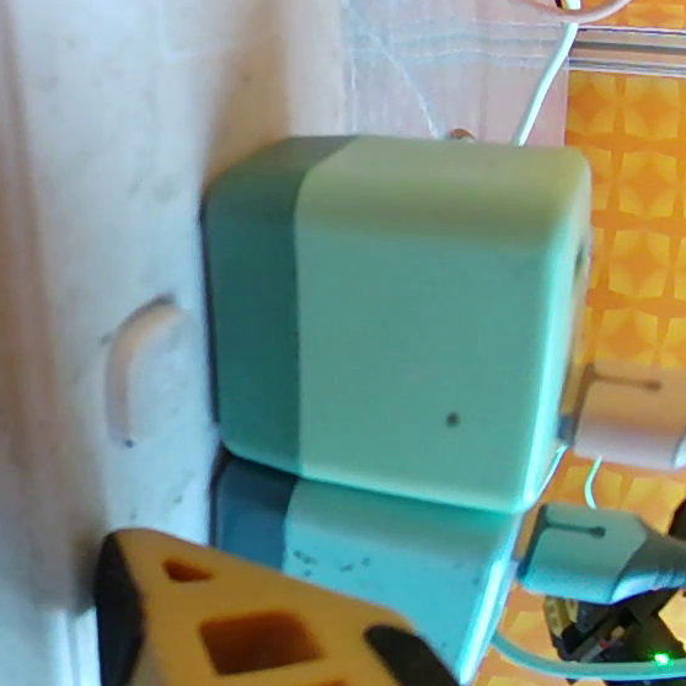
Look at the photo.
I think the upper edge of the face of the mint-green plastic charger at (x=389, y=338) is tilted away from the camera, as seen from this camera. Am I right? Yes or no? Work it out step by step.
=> Normal (right, down, forward): [-0.29, 0.45, -0.84]
Result: No
